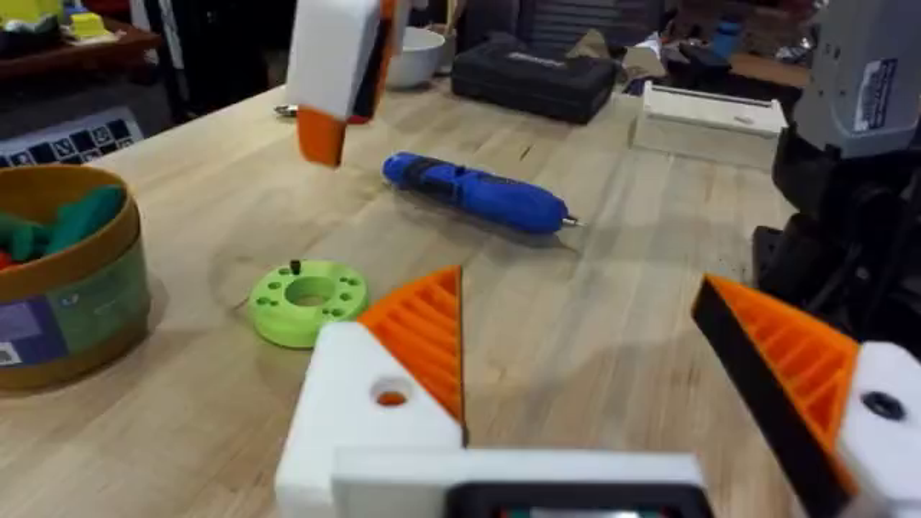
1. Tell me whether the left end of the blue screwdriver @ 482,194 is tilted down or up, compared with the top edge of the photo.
up
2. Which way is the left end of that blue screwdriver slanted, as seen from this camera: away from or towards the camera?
away from the camera
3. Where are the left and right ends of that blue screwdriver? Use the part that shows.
384,163 and 580,225
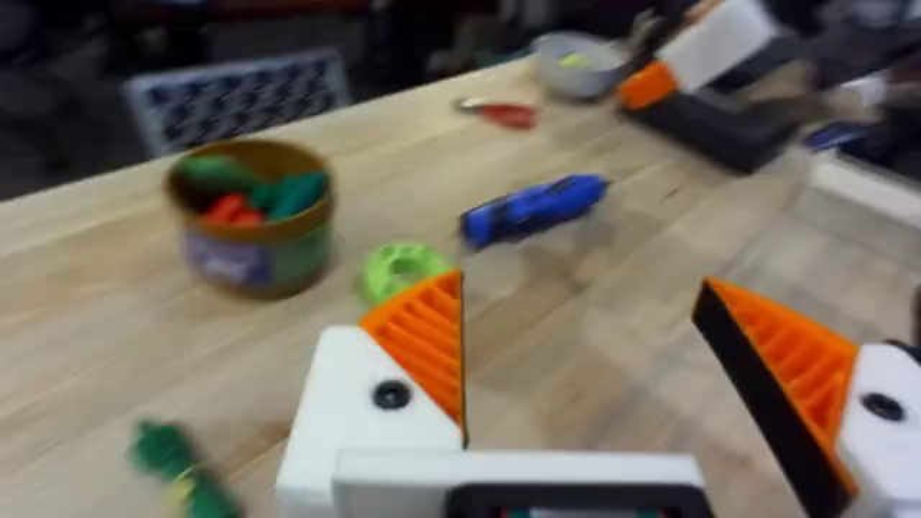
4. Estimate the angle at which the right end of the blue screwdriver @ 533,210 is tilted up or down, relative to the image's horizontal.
18 degrees up
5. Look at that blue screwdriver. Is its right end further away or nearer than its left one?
further away
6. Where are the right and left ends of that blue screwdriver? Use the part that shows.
609,184 and 461,234
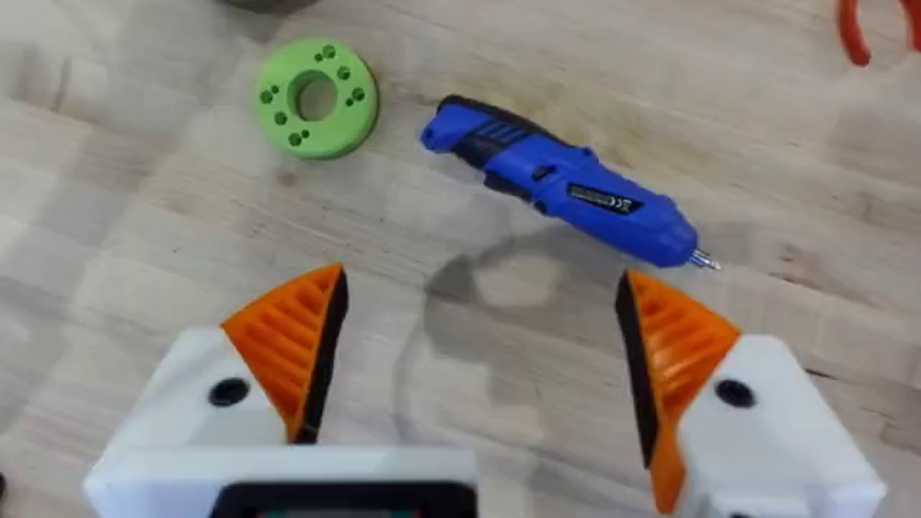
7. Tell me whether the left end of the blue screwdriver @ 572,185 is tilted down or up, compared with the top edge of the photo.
up
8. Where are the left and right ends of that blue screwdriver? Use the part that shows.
435,107 and 719,269
